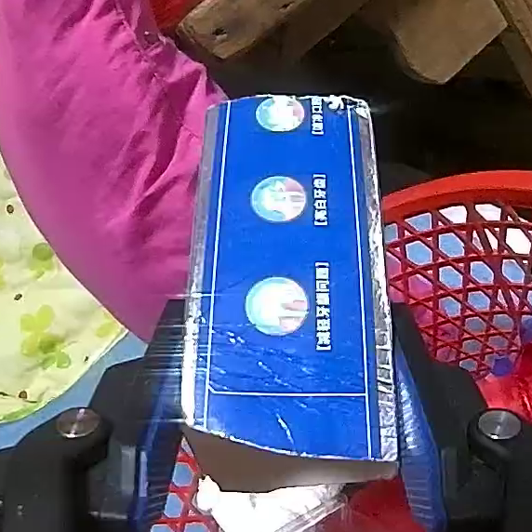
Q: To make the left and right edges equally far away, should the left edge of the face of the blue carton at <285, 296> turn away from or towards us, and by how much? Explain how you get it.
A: Normal (right, down, forward): (0.01, -0.46, -0.89)
Result: Turn it 2 degrees away from us.
